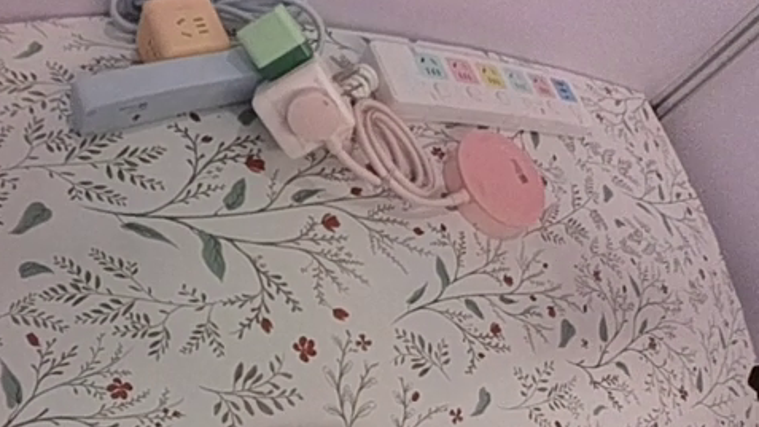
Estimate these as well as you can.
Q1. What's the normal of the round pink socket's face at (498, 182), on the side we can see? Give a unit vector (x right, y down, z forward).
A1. [0.43, -0.45, -0.79]

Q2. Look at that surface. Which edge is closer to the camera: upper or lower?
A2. Lower

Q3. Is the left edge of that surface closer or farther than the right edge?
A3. Closer

